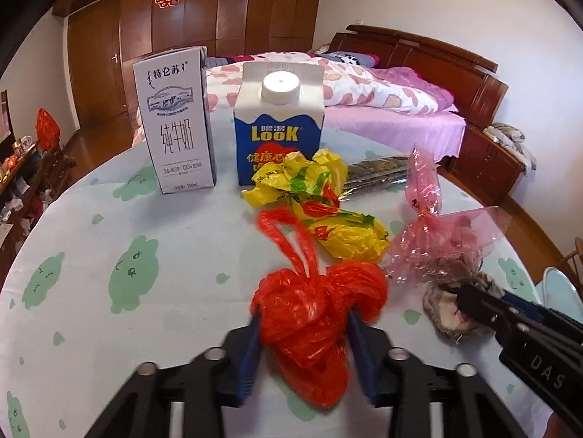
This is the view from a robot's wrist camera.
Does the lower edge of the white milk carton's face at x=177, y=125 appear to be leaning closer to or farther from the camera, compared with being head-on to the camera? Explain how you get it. Normal (right, down, forward): [0.19, 0.67, -0.72]
Result: farther from the camera
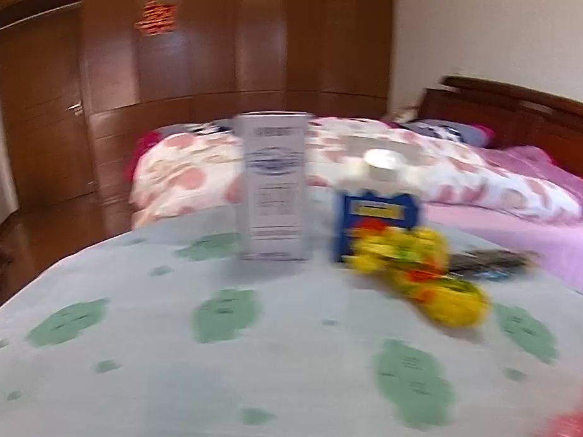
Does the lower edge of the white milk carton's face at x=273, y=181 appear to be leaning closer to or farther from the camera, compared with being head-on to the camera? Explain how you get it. Normal (right, down, forward): [0.03, 0.31, -0.95]
Result: farther from the camera
